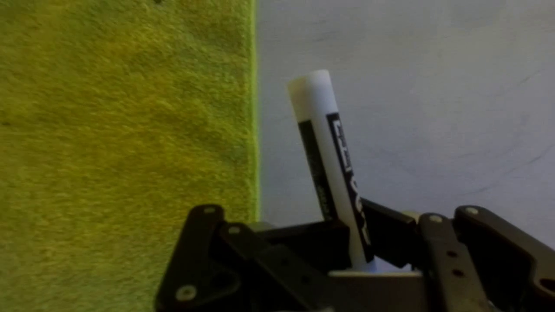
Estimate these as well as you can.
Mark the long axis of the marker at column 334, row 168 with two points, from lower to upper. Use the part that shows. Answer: column 365, row 267 and column 305, row 74
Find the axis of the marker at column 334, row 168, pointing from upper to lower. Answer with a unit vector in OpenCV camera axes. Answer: [0.31, 0.95, 0.05]
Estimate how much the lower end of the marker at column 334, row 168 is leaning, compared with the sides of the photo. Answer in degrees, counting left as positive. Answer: -17
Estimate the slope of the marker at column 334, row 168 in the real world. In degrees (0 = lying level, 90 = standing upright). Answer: 2°
